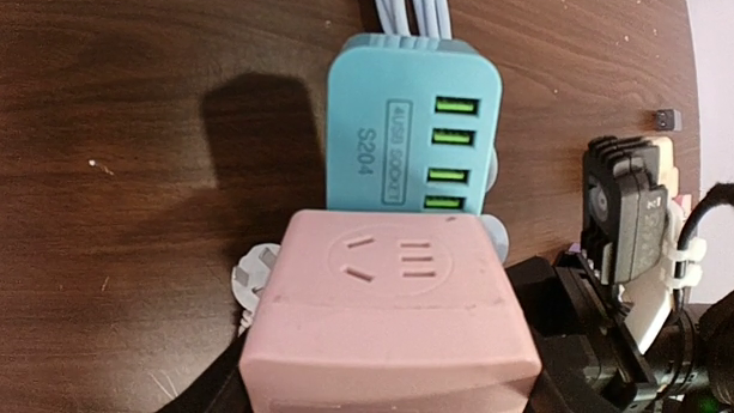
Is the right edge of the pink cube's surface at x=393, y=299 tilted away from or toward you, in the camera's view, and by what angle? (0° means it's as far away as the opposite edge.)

4 degrees away

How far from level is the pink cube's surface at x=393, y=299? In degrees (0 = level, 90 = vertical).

71 degrees

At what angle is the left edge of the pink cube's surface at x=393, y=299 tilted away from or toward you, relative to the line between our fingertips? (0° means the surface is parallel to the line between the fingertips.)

2 degrees toward

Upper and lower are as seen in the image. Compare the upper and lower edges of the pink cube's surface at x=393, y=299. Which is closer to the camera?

lower

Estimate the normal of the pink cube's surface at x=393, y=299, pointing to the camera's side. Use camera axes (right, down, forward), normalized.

[0.02, -0.87, -0.49]

